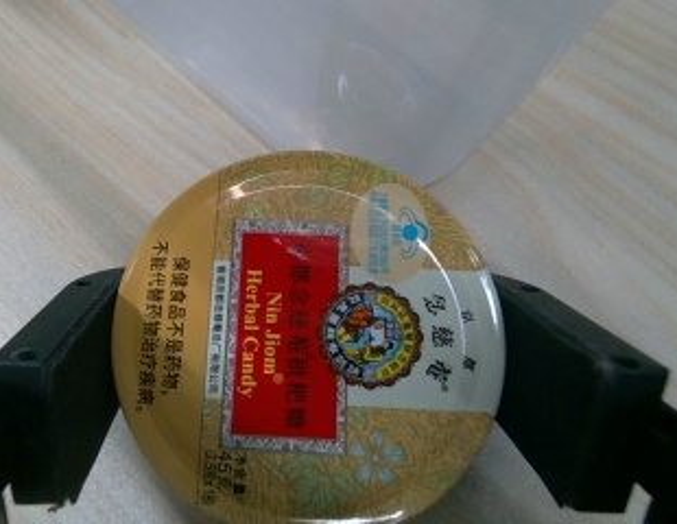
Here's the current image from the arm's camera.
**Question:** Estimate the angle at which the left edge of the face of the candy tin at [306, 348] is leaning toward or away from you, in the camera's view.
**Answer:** Toward me by 4°

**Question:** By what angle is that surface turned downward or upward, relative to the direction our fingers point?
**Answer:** Upward by 31°

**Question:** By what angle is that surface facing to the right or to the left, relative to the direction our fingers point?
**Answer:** To the left by 3°

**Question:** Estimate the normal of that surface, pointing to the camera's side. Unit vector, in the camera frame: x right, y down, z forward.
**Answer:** [0.14, -0.23, -0.96]

